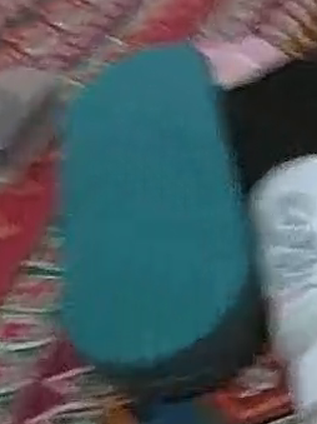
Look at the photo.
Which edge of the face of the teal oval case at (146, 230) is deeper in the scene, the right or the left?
Left.
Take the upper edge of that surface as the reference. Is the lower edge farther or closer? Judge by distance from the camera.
Closer.
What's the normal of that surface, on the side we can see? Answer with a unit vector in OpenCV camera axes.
[-0.28, -0.72, -0.64]
